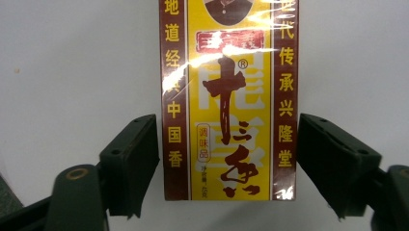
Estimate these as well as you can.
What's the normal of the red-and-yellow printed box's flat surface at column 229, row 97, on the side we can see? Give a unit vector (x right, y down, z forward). (-0.04, 0.11, -0.99)
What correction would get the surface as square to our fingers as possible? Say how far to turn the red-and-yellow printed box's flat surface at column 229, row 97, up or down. turn it 11 deg down
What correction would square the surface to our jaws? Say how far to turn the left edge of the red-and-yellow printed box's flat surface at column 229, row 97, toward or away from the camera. turn it 2 deg toward the camera
